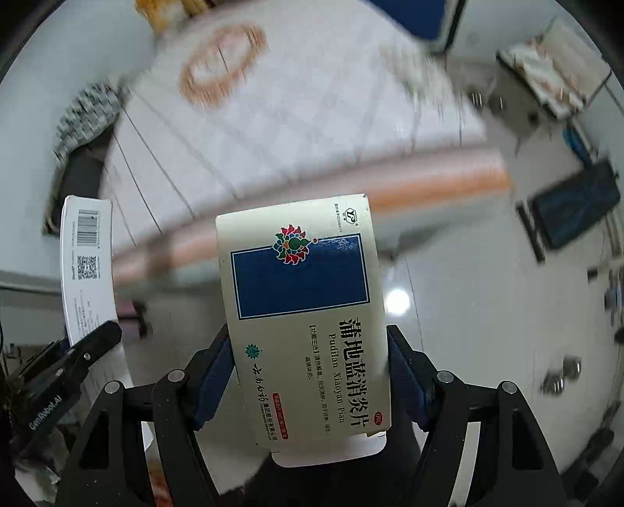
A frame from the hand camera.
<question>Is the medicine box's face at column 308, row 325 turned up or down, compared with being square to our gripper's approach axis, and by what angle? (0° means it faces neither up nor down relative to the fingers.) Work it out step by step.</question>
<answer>Normal (right, down, forward): (0.02, -0.13, -0.99)
Fingers: (-0.02, -0.21, 0.98)
Result: 19° up</answer>
